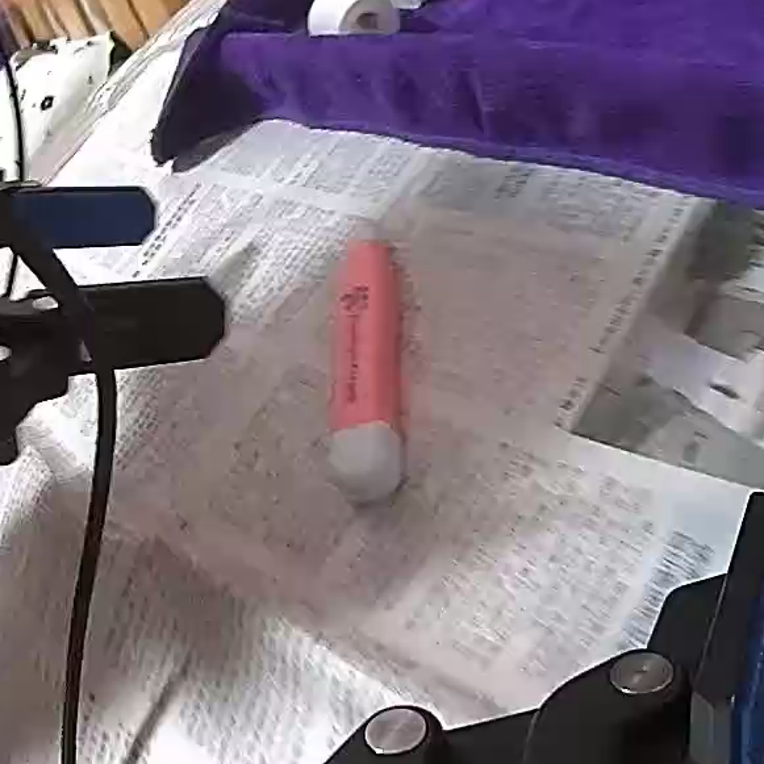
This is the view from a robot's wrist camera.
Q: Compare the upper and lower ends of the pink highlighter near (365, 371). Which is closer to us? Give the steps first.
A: Ends: upper (371, 239); lower (367, 502)
Axis, lower to upper (right, down, forward): (0.01, -0.78, 0.62)
Result: the lower end
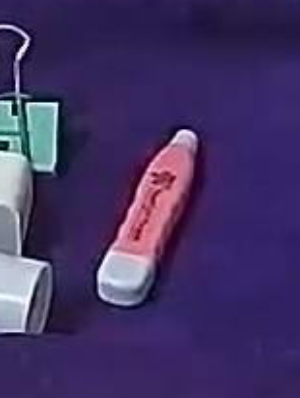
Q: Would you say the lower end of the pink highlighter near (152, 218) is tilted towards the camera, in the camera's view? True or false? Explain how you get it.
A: Ends: lower (113, 305); upper (191, 131)
Axis, upper to lower (right, down, forward): (-0.28, 0.61, -0.75)
Result: true
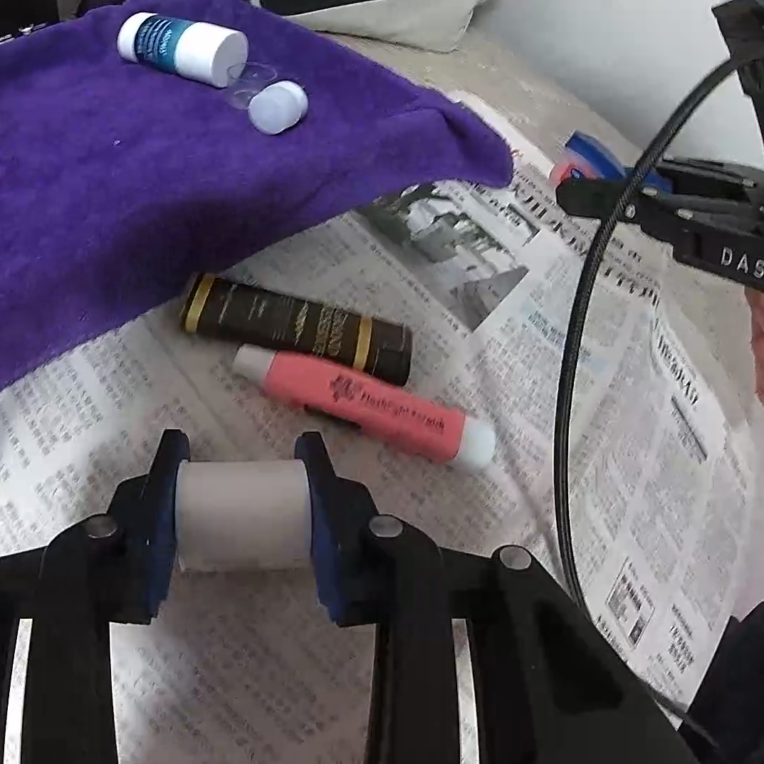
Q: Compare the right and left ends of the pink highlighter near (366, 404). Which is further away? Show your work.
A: Ends: right (494, 454); left (237, 352)
Axis, left to right (right, down, forward): (0.92, 0.36, 0.16)
Result: the right end
